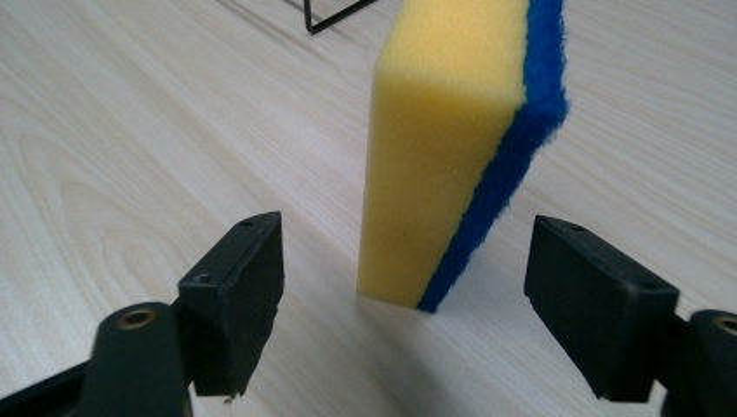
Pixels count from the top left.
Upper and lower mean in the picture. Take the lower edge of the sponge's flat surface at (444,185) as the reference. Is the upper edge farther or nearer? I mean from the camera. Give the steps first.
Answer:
Normal (right, down, forward): [-0.23, 0.81, -0.55]
Result: nearer
